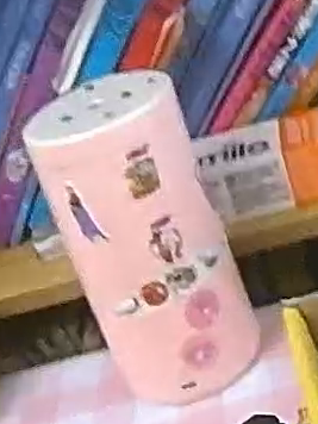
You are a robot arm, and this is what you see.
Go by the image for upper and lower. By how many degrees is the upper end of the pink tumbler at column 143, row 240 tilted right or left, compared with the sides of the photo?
left by 20°
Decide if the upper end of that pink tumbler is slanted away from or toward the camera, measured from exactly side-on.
toward the camera
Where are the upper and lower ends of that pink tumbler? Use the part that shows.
column 90, row 81 and column 204, row 397
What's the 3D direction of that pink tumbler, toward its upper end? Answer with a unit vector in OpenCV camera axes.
x=-0.31, y=-0.87, z=-0.39
